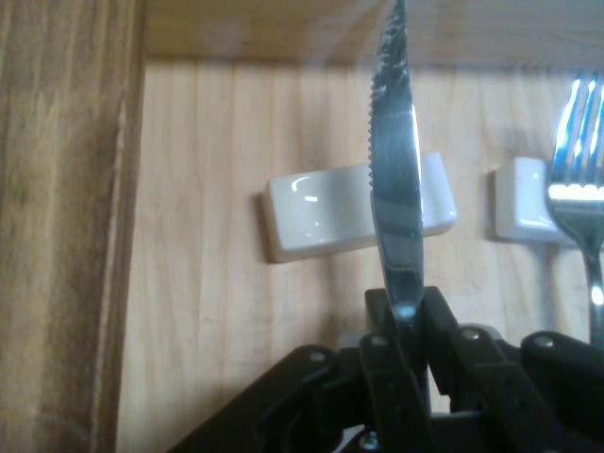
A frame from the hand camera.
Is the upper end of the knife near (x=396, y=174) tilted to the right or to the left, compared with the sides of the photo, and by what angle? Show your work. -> Ends: upper (x=387, y=1); lower (x=405, y=337)
Result: 3 deg to the left.
